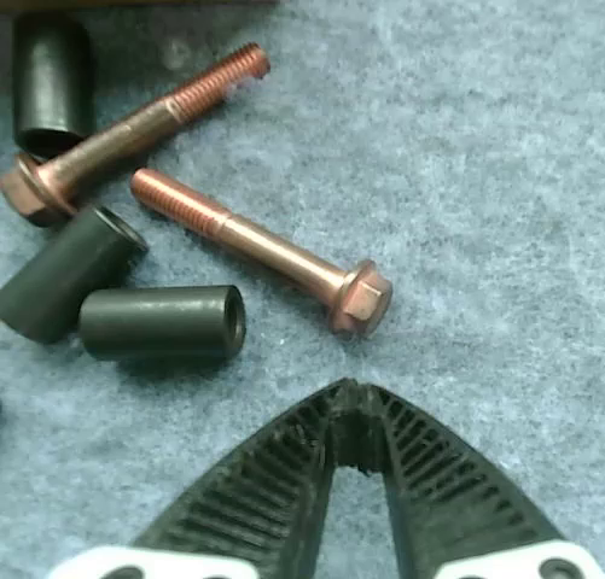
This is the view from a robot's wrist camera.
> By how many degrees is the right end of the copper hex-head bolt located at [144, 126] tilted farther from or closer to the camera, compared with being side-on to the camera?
2° farther from the camera
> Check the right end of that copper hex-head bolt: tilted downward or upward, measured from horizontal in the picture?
upward
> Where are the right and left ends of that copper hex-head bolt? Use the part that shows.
[264, 53] and [13, 208]
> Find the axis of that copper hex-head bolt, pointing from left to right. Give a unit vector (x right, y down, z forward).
[0.80, -0.60, 0.08]
